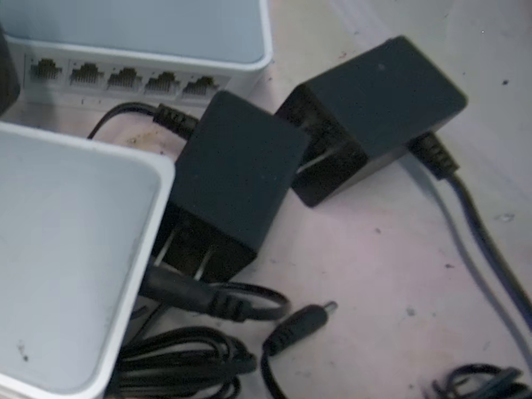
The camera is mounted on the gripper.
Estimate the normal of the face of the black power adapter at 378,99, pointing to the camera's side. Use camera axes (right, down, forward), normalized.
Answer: (0.52, -0.53, -0.67)
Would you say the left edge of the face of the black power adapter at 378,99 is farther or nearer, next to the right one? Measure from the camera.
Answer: Nearer
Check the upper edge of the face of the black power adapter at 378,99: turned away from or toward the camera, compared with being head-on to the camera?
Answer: Away
